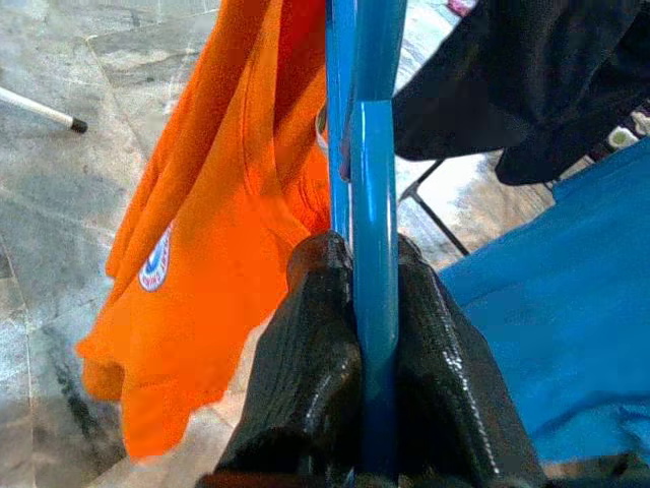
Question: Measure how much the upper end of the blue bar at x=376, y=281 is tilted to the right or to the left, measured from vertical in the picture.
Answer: Left by 2 degrees

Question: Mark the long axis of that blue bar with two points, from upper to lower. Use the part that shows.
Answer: x=370, y=101 and x=381, y=477

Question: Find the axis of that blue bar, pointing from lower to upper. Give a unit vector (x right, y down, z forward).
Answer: (-0.03, -1.00, 0.01)

